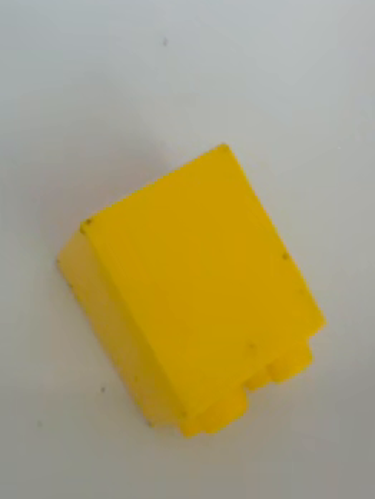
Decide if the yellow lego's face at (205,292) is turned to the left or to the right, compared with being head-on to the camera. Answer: To the right.
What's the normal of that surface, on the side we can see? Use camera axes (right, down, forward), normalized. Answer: (0.24, -0.21, -0.95)
